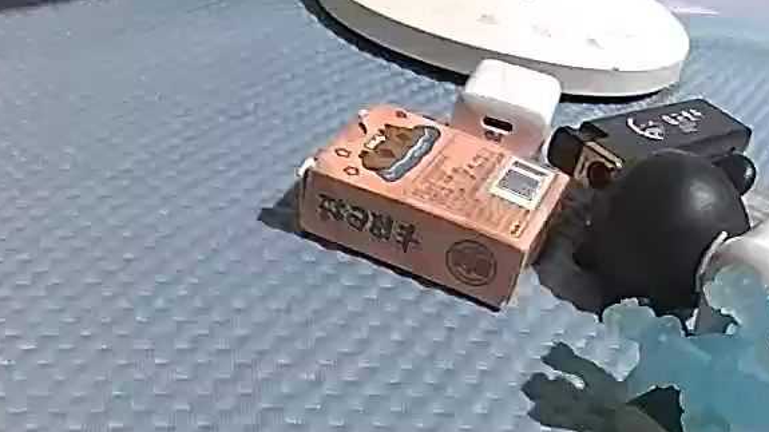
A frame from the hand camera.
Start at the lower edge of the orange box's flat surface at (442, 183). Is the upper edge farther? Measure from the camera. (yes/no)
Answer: Yes.
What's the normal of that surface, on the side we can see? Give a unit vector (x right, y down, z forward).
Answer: (0.14, -0.79, -0.60)
